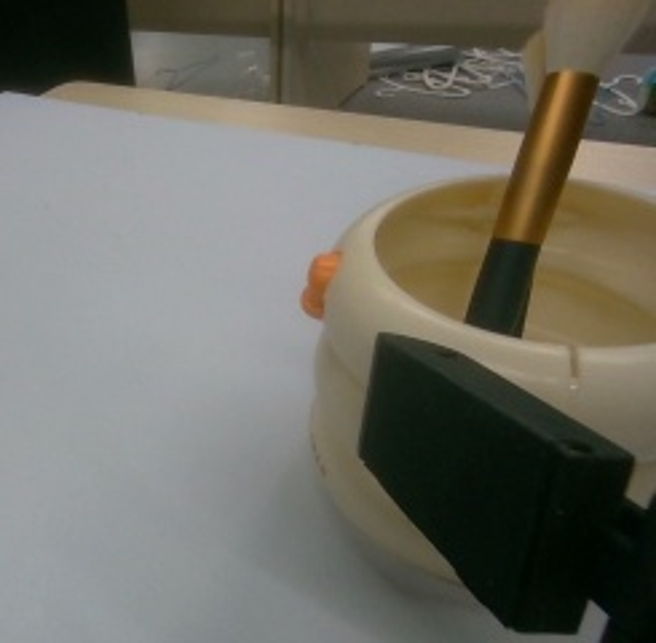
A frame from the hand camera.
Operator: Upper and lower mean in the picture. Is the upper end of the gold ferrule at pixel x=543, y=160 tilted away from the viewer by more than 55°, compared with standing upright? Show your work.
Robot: Ends: upper x=575, y=71; lower x=515, y=241
Axis, lower to upper (right, down, forward): x=0.24, y=-0.95, z=-0.18
Up: x=0.08, y=-0.75, z=-0.66
Result: no
